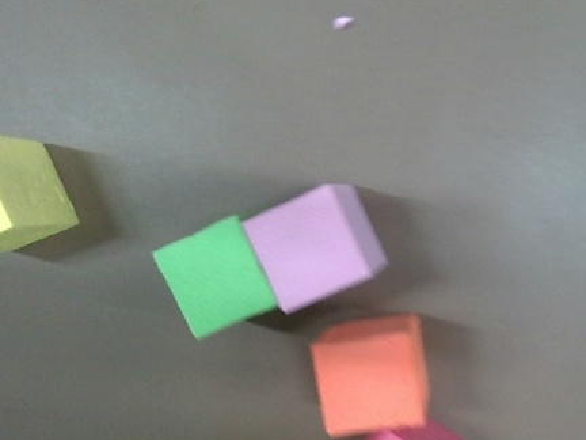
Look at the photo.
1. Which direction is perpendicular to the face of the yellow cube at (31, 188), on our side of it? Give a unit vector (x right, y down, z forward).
x=0.88, y=-0.36, z=-0.30
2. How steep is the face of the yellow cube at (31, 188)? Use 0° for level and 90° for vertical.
90°.
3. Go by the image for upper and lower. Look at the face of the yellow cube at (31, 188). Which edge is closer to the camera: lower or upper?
Lower.
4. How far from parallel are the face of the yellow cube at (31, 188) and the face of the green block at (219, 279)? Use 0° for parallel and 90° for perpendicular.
90°.
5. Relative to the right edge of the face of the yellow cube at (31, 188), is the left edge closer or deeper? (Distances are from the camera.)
Closer.
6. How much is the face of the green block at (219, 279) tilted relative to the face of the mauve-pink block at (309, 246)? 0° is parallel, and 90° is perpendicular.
2°.
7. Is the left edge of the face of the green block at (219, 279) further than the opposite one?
Yes.
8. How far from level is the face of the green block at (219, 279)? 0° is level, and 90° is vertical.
0°.
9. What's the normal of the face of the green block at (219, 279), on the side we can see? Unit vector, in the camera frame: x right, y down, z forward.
x=-0.30, y=0.04, z=-0.95
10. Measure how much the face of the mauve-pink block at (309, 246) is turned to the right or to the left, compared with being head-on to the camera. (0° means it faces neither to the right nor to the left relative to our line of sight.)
Left by 17°.
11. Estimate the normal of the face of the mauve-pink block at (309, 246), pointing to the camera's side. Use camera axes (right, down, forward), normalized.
x=-0.32, y=0.06, z=-0.94
